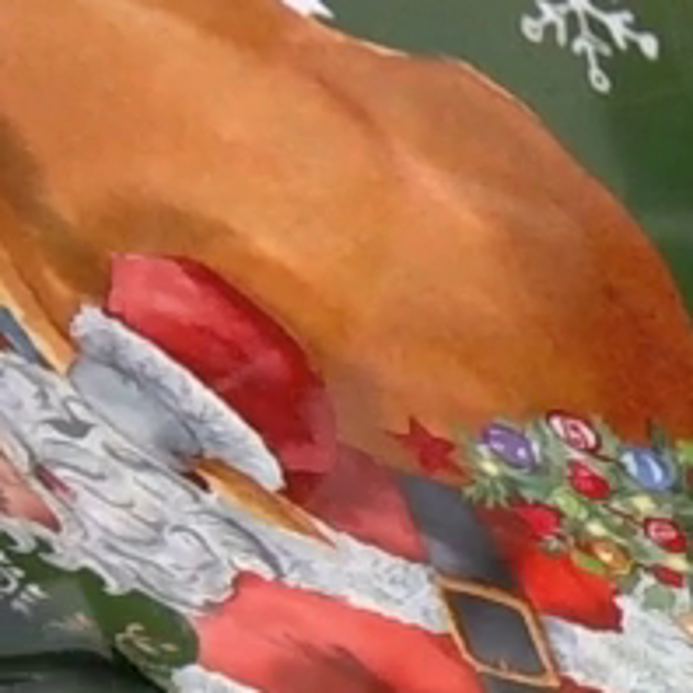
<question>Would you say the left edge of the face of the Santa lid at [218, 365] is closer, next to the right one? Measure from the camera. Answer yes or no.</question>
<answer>no</answer>
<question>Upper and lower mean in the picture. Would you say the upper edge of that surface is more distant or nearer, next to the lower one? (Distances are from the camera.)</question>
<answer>nearer</answer>
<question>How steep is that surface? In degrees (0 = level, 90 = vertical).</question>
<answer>1 degree</answer>
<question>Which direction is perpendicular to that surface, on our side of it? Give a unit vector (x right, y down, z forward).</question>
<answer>x=-0.58, y=0.61, z=-0.54</answer>
